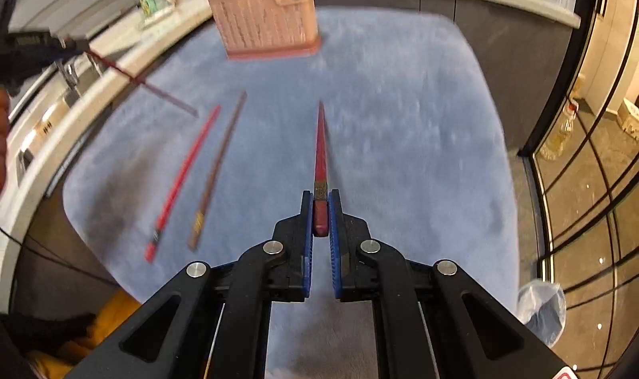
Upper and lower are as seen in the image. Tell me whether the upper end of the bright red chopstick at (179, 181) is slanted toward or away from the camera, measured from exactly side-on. away
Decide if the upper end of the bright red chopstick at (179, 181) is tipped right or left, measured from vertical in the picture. right
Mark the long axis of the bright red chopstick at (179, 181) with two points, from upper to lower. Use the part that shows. (219, 105) and (147, 261)
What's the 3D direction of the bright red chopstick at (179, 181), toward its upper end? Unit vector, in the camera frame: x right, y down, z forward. [0.11, -0.85, 0.51]
